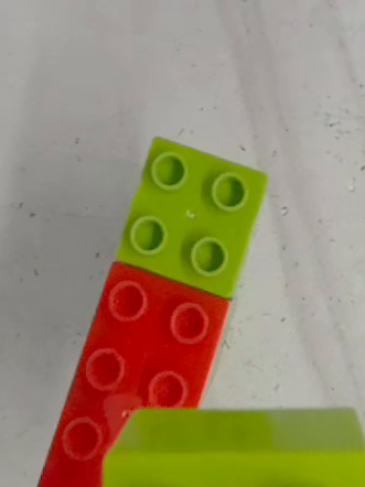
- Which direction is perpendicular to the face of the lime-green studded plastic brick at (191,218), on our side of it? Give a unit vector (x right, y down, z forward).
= x=0.03, y=-0.13, z=-0.99
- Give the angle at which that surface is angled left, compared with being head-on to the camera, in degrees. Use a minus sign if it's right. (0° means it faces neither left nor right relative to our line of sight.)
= -2
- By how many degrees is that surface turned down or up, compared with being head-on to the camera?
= 9° up
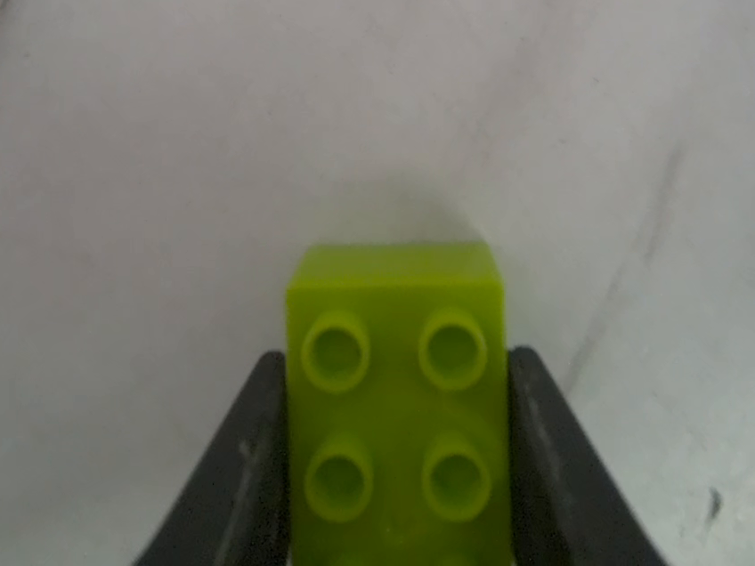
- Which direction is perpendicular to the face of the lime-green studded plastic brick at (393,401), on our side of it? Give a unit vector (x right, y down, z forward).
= x=-0.03, y=0.35, z=-0.94
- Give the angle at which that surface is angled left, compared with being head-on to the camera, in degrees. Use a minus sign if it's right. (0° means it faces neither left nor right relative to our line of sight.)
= 0
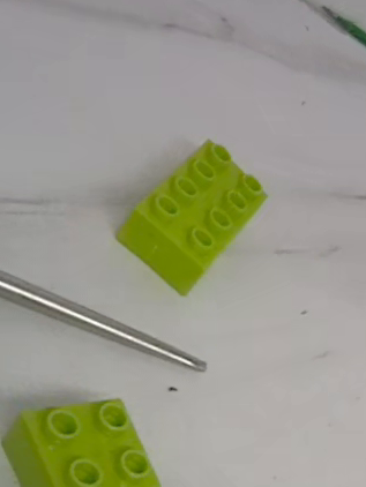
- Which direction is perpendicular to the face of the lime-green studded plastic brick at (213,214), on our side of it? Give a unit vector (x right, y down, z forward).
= x=0.46, y=-0.55, z=-0.70
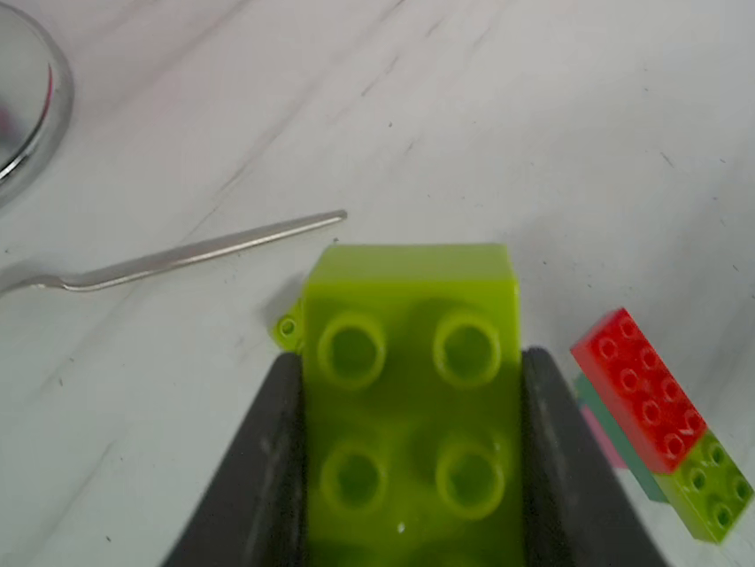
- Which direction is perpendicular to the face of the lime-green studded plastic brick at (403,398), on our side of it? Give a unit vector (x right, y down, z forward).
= x=-0.02, y=0.21, z=-0.98
